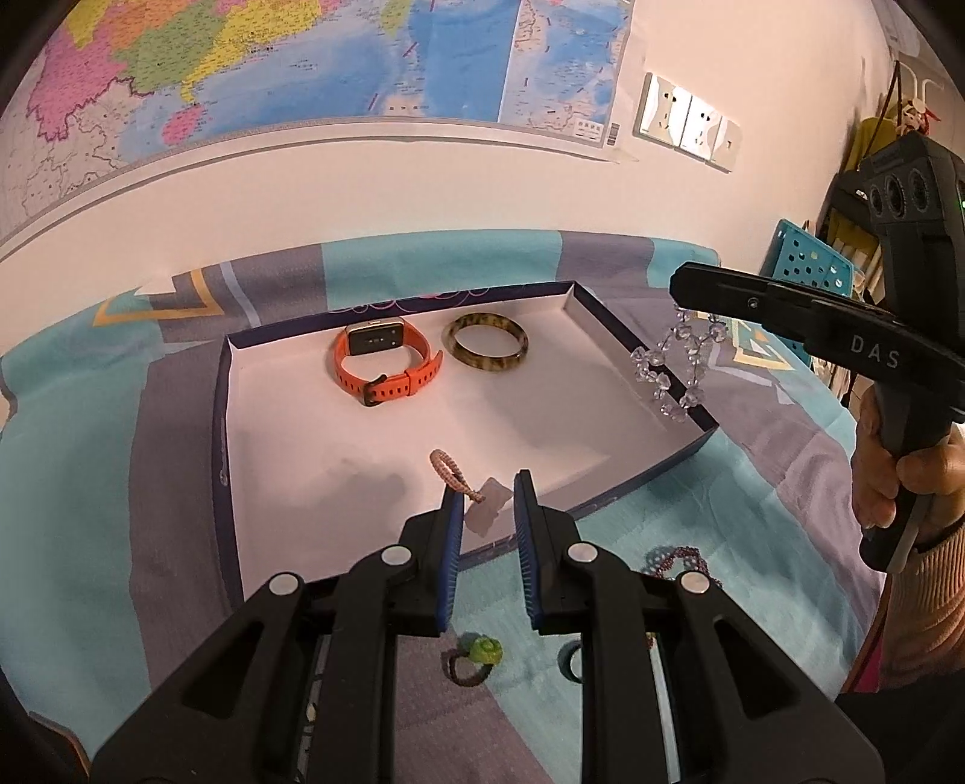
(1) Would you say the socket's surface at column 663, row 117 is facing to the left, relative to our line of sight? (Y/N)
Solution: N
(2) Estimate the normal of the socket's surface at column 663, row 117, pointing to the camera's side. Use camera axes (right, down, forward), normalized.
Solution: [0.40, 0.68, -0.61]
